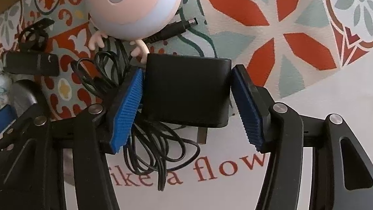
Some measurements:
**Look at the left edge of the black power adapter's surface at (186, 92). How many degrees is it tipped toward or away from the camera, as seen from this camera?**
Away by 6 degrees.

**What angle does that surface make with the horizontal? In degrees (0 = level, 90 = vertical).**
7 degrees.

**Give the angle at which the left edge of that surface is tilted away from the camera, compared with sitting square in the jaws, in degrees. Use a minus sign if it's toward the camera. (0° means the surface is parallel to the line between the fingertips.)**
6

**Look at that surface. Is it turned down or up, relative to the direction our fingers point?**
Up.

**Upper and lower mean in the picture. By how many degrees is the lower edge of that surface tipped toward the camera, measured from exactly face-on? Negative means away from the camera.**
-7

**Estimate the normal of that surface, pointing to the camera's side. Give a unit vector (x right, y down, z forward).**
(-0.10, 0.19, -0.98)

